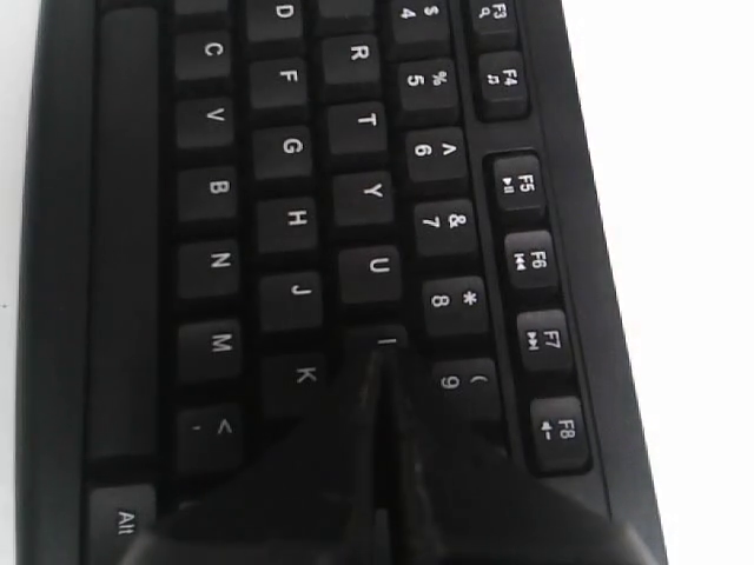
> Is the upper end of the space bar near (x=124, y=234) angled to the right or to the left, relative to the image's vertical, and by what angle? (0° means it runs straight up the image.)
Right by 1°
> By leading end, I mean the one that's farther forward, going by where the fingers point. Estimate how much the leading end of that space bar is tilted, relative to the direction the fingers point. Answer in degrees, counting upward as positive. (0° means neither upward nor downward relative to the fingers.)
55
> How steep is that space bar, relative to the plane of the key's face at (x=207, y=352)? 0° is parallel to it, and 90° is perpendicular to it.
1°
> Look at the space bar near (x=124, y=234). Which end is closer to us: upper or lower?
Lower
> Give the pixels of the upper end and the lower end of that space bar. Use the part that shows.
(x=126, y=4) and (x=121, y=458)
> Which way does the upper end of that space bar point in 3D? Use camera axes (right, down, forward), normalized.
x=-0.09, y=-0.97, z=0.20
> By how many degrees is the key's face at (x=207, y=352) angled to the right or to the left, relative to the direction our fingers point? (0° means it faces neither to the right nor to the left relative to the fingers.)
Left by 3°
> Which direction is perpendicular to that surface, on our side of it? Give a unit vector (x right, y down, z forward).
x=-0.02, y=-0.18, z=-0.98
